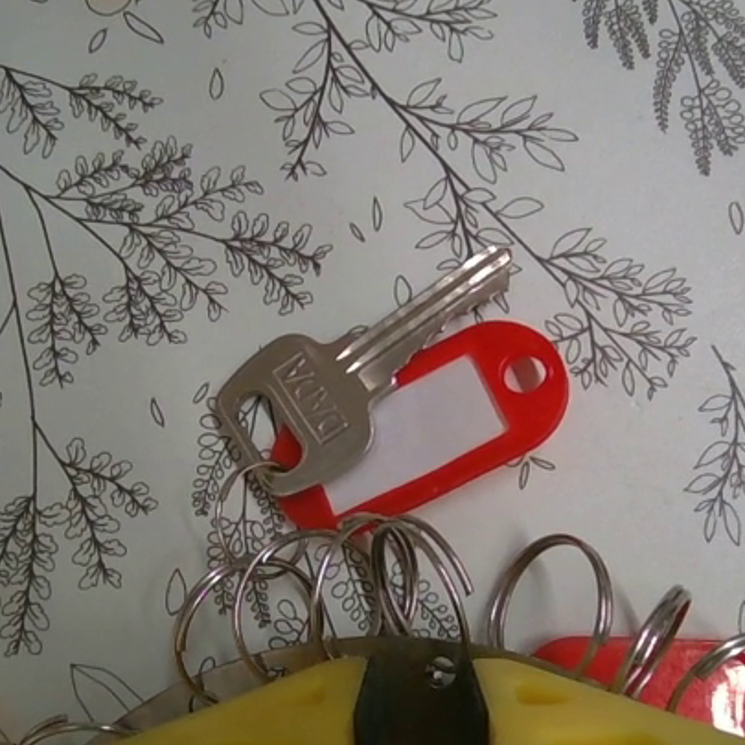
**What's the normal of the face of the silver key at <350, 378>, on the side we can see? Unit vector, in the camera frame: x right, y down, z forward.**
x=-0.12, y=-0.23, z=-0.97

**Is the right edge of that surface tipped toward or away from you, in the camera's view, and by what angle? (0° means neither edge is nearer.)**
9° toward.

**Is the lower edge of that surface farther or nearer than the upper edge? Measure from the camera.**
Nearer.

